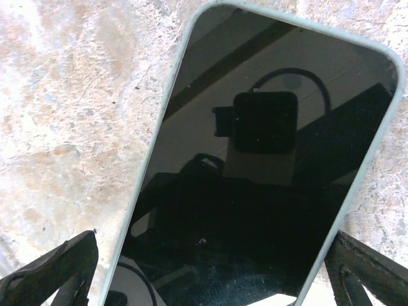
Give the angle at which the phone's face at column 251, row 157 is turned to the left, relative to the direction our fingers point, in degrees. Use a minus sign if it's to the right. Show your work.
Normal (right, down, forward): x=-0.22, y=0.10, z=-0.97
Fingers: x=0.02, y=-0.44, z=0.90
Result: 12
